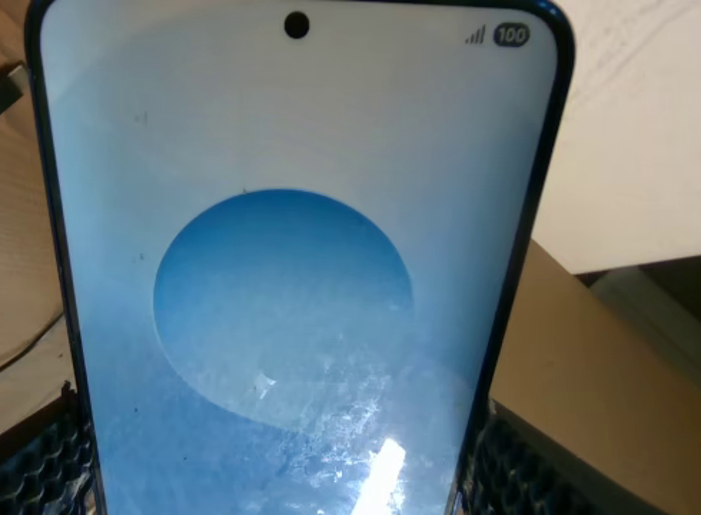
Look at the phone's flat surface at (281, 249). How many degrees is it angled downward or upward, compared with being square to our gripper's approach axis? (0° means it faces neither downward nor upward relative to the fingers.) up by 6°
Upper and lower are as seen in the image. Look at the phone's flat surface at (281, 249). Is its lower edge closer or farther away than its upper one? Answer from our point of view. farther away
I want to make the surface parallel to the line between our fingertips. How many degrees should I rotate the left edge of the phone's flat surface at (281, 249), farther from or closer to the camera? turn it closer to the camera by 2°
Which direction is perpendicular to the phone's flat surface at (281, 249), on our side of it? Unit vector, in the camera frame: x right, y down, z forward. (0.10, 0.34, -0.93)
